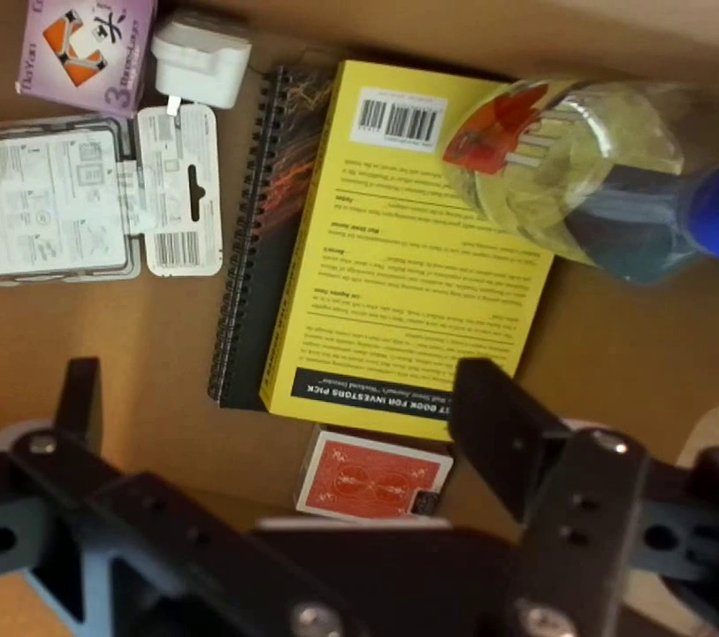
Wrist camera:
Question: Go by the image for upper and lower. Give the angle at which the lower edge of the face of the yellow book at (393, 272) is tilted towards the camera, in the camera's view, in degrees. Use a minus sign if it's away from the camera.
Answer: -15

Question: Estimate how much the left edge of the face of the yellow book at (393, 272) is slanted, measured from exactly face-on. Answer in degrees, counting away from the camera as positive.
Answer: -16

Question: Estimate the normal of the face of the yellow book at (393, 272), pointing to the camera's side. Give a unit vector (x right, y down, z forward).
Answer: x=0.22, y=0.32, z=-0.92

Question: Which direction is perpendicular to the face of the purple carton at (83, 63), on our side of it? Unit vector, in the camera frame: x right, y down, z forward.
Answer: x=0.25, y=0.32, z=-0.91

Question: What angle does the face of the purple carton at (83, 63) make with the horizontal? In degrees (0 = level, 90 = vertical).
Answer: 3°

